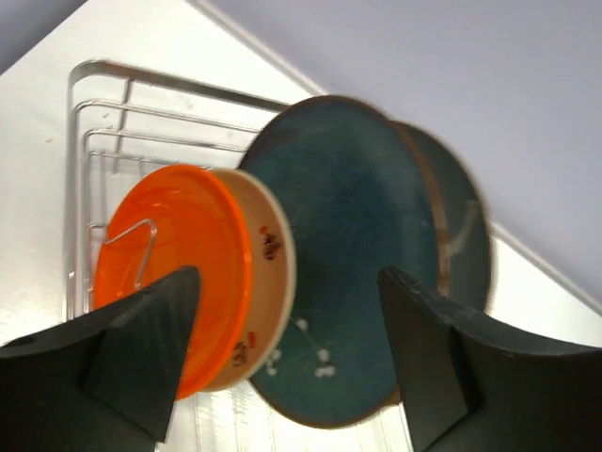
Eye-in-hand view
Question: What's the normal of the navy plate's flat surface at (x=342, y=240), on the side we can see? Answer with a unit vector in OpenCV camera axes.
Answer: x=-0.77, y=-0.03, z=-0.64

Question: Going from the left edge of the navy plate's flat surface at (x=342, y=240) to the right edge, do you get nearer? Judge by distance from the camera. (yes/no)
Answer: yes

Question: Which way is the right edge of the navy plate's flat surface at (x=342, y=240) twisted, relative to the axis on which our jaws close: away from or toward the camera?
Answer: toward

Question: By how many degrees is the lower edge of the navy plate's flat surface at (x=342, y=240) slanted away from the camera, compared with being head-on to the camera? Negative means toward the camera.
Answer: 0

